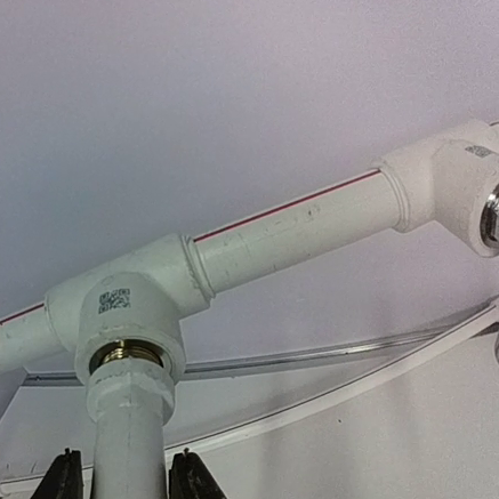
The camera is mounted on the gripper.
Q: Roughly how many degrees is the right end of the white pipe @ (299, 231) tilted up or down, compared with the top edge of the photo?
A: Up by 22 deg
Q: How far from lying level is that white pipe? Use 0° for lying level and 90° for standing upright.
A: 0 deg
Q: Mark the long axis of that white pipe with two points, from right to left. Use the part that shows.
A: (394, 193) and (204, 268)
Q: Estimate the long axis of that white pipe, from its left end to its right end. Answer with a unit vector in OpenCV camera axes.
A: [0.93, -0.36, 0.04]
